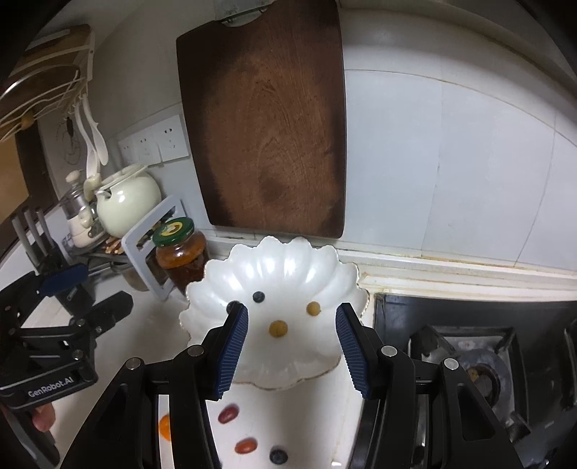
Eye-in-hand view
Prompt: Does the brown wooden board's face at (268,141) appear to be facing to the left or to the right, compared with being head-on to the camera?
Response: Left

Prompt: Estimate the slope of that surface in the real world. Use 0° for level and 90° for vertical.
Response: 88°

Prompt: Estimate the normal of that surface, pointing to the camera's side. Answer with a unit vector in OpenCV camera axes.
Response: [-0.31, 0.55, -0.78]

